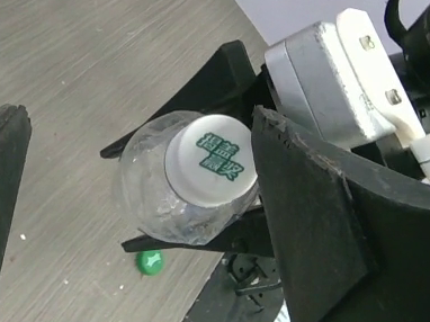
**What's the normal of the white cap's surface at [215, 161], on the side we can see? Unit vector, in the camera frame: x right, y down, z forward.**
x=0.19, y=-0.01, z=-0.98

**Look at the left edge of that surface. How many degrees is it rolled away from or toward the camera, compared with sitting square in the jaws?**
Toward the camera by 2 degrees.

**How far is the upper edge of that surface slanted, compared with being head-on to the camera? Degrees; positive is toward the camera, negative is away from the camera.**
-1

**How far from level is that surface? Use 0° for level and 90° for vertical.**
33 degrees.

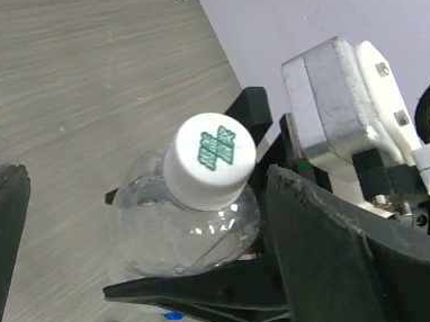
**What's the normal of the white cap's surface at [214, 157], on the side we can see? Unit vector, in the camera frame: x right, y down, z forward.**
x=0.23, y=-0.38, z=-0.90

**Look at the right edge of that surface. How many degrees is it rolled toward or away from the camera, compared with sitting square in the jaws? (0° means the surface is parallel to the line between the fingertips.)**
Away from the camera by 6 degrees.

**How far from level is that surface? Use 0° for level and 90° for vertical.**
35 degrees.

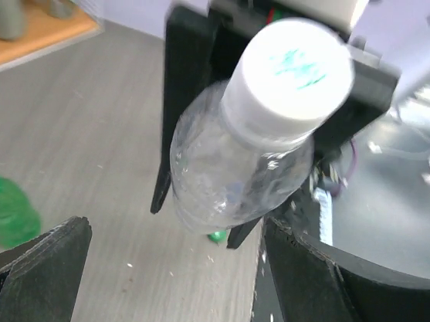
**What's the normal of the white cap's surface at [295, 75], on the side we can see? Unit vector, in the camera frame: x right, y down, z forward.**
x=0.18, y=-0.16, z=-0.97

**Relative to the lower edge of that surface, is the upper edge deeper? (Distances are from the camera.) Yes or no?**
Yes.

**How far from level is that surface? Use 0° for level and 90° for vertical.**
25 degrees.

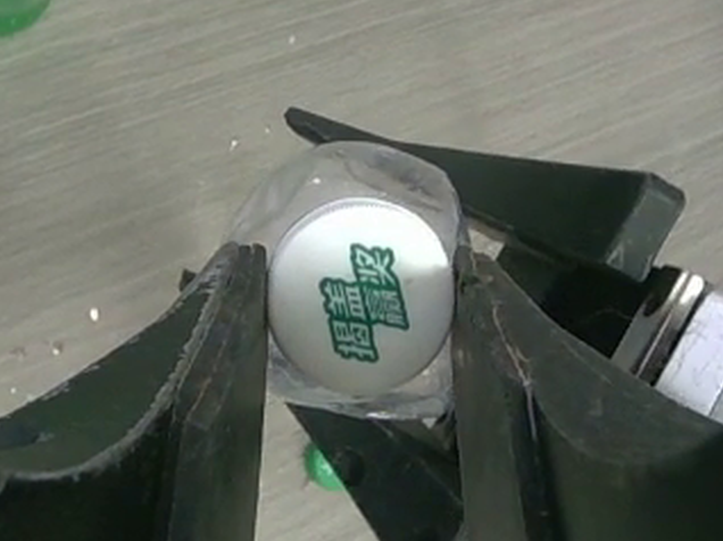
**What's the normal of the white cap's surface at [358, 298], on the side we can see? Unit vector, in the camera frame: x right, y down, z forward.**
x=-0.07, y=0.35, z=-0.93

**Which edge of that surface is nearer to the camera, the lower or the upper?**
The upper edge.

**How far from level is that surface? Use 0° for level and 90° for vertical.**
35 degrees.

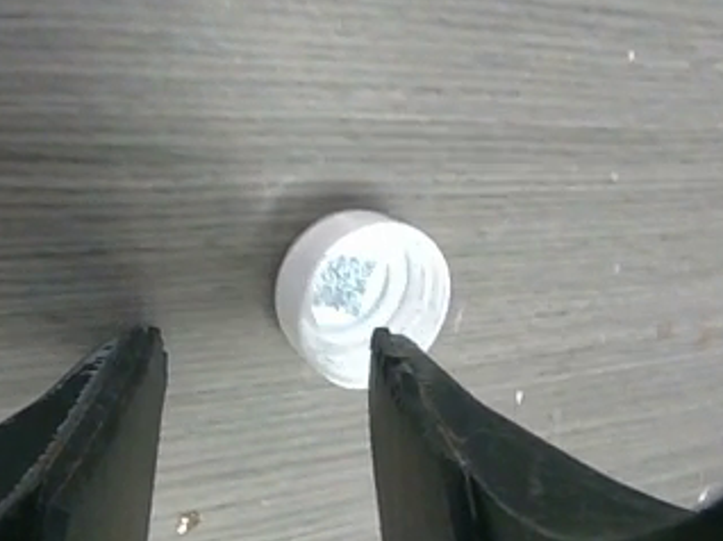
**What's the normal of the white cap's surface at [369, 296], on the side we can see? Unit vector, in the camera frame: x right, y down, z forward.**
x=0.49, y=0.41, z=-0.77

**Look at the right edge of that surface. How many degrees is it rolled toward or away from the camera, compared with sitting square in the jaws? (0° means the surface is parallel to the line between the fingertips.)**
Away from the camera by 24 degrees.

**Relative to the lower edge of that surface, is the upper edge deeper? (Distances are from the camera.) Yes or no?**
No.

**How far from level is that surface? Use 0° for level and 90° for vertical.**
1 degree.

